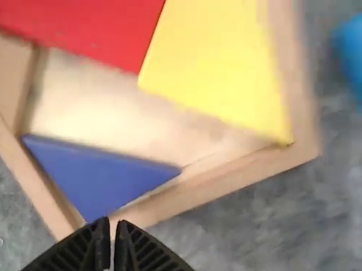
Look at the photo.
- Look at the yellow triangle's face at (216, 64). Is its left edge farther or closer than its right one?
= closer
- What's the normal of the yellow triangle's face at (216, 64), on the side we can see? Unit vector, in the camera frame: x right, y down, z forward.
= [0.14, 0.31, -0.94]
